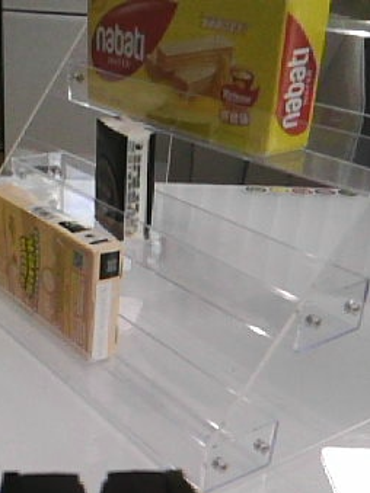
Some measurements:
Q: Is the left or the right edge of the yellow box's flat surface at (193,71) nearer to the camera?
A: Right
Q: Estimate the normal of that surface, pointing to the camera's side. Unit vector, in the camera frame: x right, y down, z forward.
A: x=-0.74, y=0.21, z=-0.64
